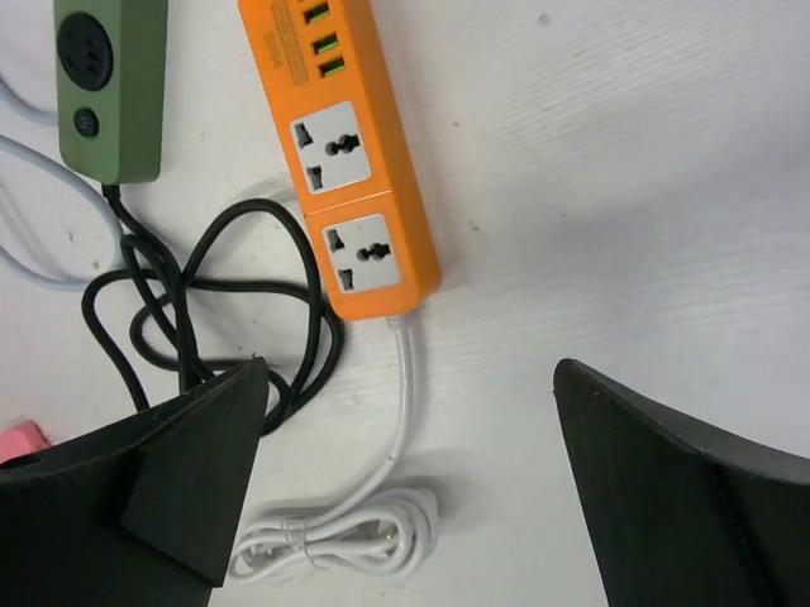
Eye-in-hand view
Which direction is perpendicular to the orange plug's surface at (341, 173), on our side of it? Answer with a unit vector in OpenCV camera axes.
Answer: (-0.38, 0.33, -0.87)
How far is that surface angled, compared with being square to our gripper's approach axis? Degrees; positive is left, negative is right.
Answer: 23
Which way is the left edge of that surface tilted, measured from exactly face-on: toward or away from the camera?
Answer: away
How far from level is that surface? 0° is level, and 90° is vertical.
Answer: 2 degrees
